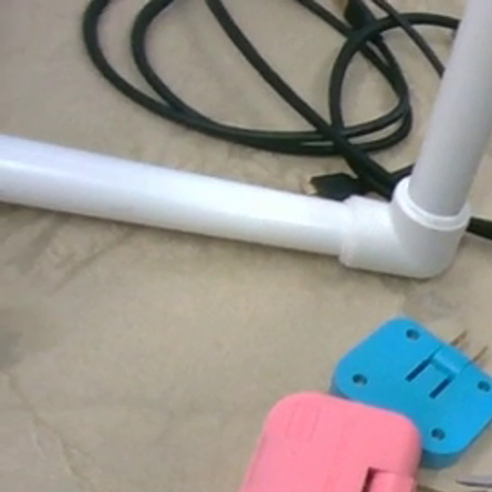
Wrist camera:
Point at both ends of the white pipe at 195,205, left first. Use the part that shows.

0,170 and 348,231

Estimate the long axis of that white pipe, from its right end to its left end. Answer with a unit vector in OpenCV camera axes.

[-0.99, -0.10, -0.06]

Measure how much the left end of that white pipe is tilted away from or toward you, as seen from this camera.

1 deg toward me

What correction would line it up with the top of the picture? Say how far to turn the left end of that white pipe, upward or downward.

turn it 10 deg downward

